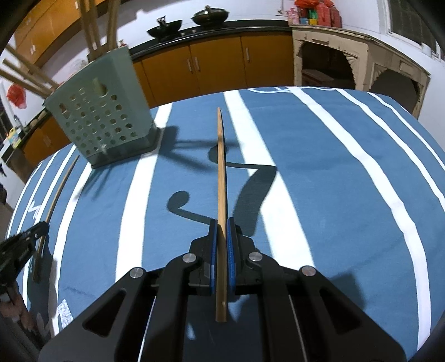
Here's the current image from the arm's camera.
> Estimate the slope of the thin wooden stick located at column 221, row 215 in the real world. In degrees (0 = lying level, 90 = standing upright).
1°
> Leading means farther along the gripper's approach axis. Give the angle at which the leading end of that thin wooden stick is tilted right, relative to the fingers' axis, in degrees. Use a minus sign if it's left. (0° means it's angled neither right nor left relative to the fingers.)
-1
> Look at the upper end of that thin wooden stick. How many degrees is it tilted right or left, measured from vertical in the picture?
left by 1°
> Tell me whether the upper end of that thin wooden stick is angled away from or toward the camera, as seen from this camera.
away from the camera
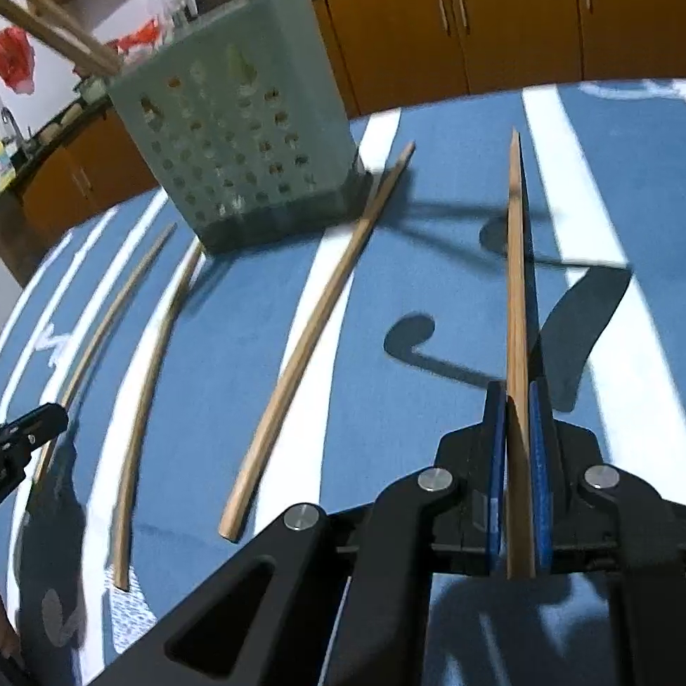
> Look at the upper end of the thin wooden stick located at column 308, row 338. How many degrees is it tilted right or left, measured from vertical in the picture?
right by 25°
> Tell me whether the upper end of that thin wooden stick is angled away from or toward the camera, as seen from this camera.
away from the camera
